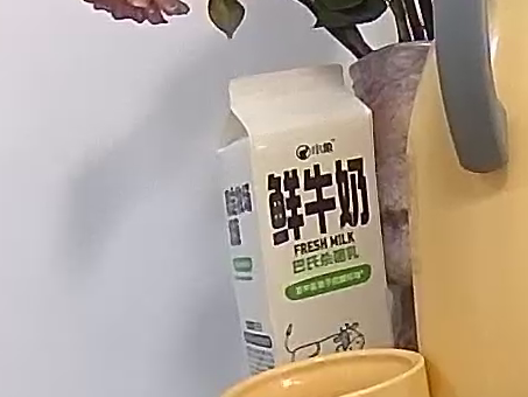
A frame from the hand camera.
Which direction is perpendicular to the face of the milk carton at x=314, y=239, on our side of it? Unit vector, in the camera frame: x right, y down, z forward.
(0.27, -0.07, -0.96)
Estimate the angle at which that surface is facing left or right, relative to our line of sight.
19° right.
